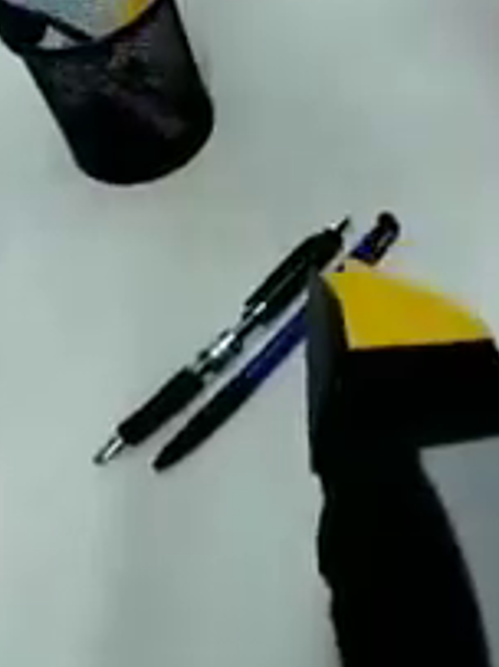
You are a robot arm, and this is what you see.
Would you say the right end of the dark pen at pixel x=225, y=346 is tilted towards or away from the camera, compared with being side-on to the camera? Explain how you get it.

Ends: right x=342, y=218; left x=97, y=462
Axis, left to right (right, down, forward): (0.66, -0.72, 0.22)
Result: away from the camera

